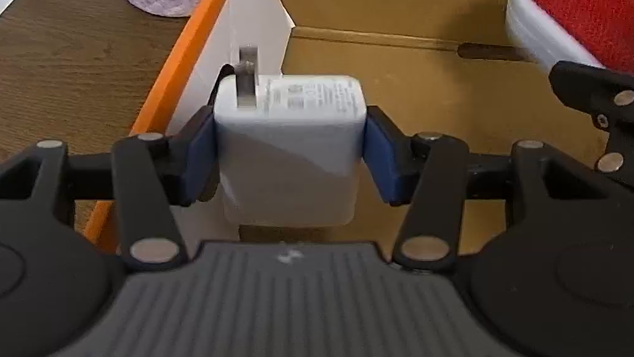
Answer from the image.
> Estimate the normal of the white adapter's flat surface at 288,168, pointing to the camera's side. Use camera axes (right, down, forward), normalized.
[0.02, 0.66, -0.75]
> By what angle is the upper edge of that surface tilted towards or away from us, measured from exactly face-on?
40° towards.
